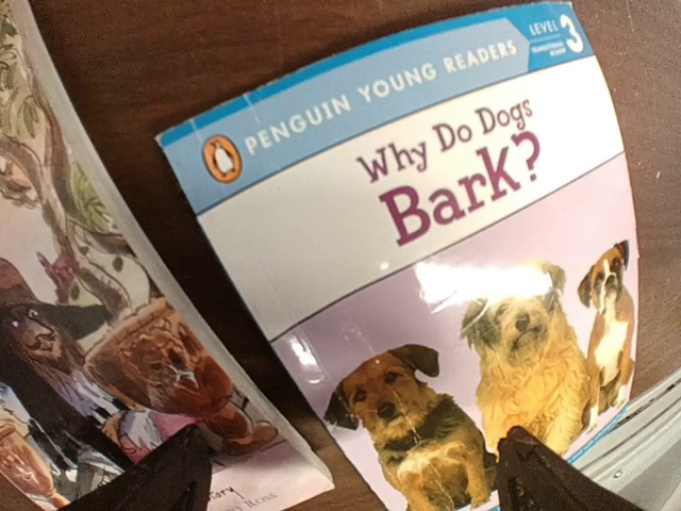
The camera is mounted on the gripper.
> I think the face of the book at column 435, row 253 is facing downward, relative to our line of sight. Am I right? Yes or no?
Yes.
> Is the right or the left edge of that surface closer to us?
Left.
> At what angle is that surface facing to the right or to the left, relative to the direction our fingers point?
Right by 13 degrees.
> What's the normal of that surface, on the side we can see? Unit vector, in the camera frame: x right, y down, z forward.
[0.18, 0.23, -0.95]
